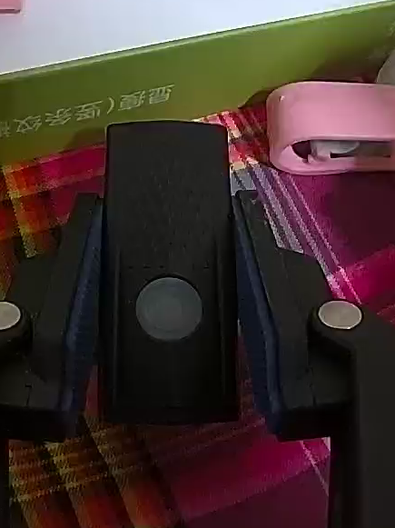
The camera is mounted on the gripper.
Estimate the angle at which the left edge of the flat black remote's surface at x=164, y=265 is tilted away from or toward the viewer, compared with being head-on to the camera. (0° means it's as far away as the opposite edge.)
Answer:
Toward by 2°.
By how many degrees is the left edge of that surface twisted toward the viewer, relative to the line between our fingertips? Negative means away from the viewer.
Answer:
1
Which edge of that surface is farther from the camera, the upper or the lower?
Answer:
Upper.
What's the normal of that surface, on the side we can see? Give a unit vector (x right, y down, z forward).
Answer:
(0.09, -0.18, -0.98)
